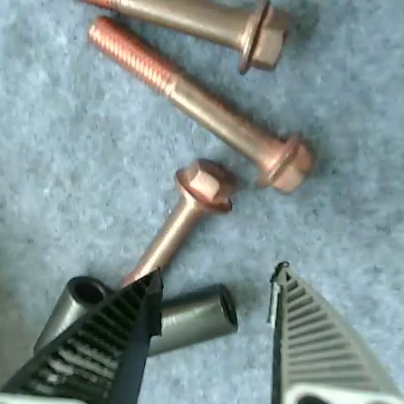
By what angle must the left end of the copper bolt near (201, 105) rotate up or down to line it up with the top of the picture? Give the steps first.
Ends: left (92, 24); right (303, 179)
Result: Turn it down by 36 deg.
